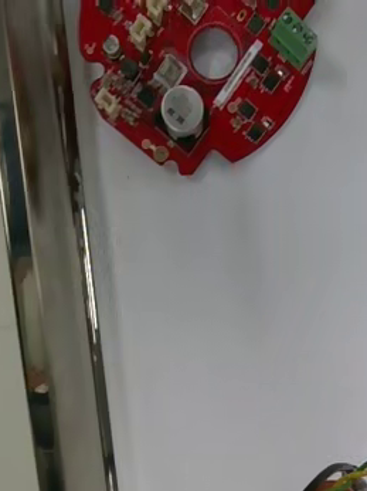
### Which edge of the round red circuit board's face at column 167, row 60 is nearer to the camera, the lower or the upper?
Lower

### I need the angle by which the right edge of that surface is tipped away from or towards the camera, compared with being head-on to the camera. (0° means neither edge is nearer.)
Towards by 4 degrees

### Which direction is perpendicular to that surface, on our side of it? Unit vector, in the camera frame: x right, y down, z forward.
[-0.05, -0.10, -0.99]

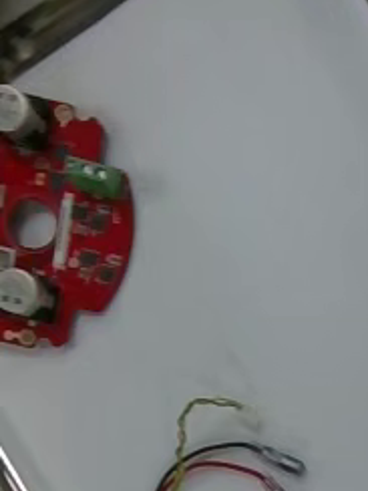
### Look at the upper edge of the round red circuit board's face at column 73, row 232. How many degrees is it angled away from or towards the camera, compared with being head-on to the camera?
Away by 13 degrees

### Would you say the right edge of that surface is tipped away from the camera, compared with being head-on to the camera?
No

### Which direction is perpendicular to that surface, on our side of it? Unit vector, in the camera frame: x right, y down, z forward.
[-0.26, -0.21, -0.94]

